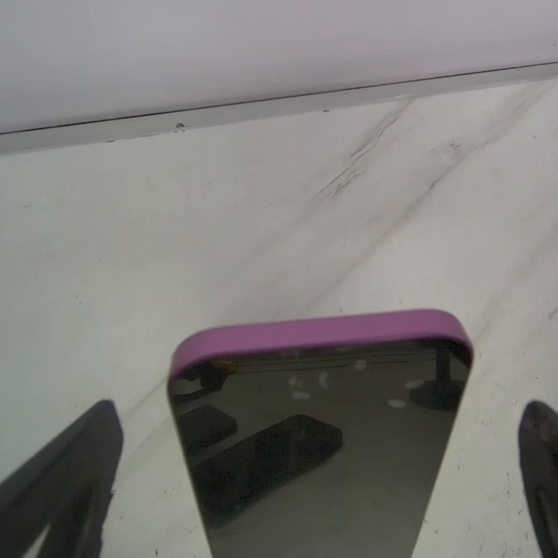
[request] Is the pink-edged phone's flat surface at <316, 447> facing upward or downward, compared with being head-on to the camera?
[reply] downward
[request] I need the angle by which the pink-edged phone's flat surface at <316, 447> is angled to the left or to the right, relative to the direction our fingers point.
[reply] to the right by 7°
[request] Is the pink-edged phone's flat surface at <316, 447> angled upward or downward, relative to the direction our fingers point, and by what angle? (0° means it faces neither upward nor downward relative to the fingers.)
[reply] downward by 6°
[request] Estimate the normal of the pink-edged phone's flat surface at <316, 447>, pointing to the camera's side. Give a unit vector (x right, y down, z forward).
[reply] (0.03, 0.68, -0.73)
